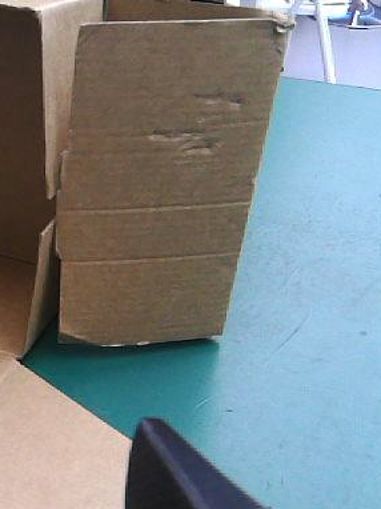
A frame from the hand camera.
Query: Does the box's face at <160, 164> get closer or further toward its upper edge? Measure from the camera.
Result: Closer
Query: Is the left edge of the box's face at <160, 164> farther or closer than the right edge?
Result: Closer
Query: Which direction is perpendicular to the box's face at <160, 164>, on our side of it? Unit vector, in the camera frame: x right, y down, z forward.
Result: x=0.33, y=0.54, z=-0.77
